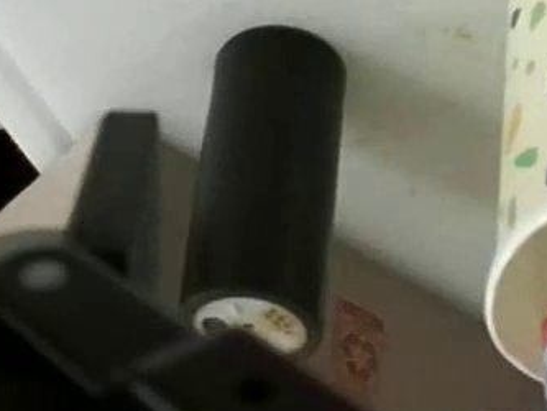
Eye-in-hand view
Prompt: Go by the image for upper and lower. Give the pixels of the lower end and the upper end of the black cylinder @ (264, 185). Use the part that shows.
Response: (248, 349) and (279, 26)

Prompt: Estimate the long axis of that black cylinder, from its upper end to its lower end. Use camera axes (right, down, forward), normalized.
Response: [-0.07, 0.81, -0.58]

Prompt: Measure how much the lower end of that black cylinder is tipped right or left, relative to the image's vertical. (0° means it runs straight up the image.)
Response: 6 degrees left

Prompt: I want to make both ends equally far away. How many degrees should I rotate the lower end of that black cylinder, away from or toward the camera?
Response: turn it 37 degrees away from the camera

